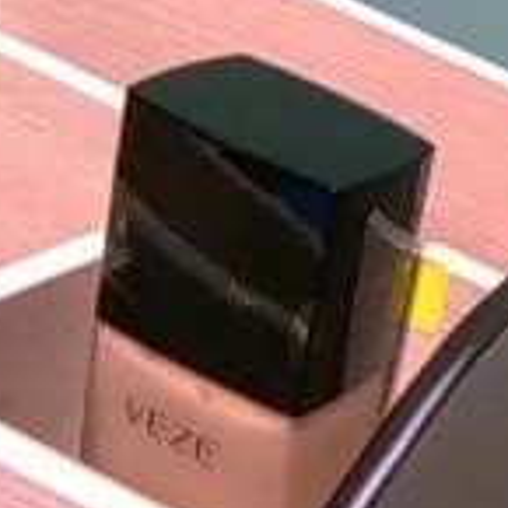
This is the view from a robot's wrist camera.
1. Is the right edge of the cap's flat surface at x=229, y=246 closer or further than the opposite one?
closer
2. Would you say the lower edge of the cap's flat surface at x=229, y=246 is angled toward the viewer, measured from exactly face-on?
no
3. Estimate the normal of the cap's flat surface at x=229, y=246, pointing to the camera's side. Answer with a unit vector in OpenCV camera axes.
[-0.59, 0.33, -0.74]
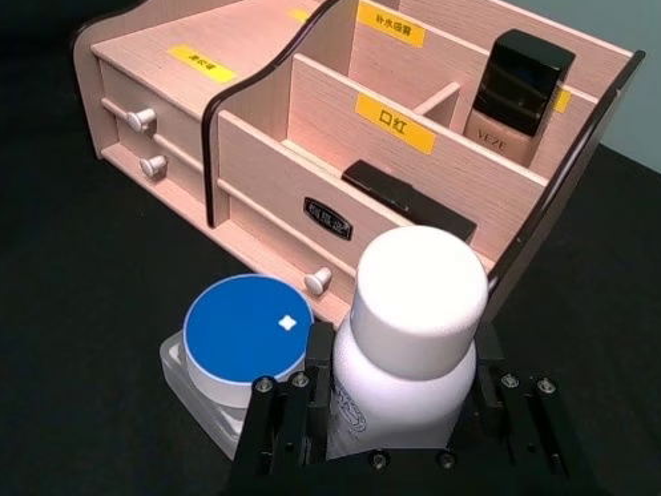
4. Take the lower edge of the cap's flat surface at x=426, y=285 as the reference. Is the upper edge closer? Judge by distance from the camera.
no
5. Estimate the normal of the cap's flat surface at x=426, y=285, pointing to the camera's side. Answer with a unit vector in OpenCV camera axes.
[-0.03, -0.64, -0.77]
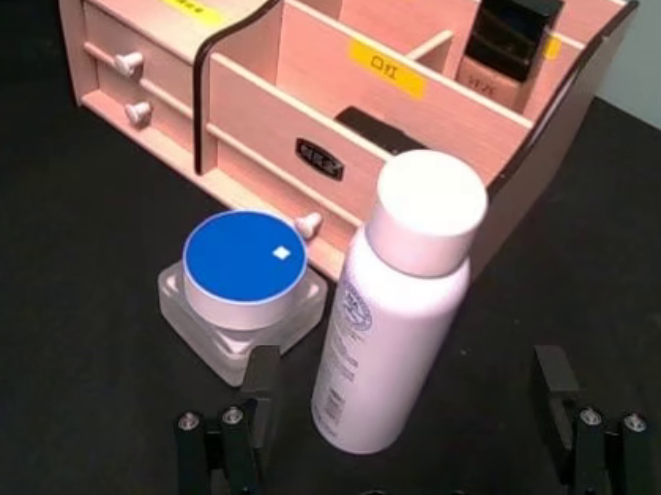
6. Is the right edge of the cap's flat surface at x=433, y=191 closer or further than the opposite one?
further
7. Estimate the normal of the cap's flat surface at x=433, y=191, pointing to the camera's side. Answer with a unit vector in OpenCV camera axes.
[0.10, -0.55, -0.83]
